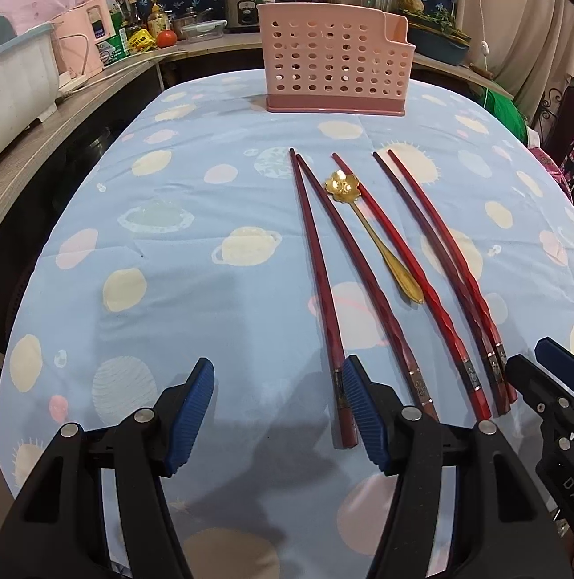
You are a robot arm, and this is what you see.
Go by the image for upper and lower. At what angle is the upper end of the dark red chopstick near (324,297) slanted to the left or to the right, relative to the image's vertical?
Left by 11°

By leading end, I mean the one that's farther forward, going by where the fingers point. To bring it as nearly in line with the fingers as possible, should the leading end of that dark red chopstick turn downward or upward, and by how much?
Turn it down by 44°

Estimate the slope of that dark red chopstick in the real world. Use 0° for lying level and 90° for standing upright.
0°

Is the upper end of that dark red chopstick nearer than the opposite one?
No

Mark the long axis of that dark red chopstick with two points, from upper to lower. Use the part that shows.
(291,148) and (348,448)

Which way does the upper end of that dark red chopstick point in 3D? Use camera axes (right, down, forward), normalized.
[-0.10, -0.86, 0.50]

